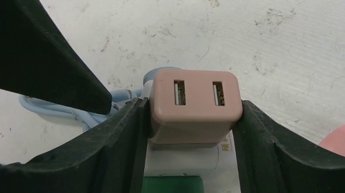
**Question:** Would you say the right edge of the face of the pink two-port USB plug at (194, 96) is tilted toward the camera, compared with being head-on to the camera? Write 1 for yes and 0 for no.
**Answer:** 0

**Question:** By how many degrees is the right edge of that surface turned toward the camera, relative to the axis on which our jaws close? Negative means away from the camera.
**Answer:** -10

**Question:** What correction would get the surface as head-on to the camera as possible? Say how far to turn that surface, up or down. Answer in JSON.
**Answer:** {"turn": "down", "degrees": 23}

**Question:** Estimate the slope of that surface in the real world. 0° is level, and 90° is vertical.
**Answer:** 29°

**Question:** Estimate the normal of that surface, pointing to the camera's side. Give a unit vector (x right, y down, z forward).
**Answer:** [0.11, -0.39, -0.91]

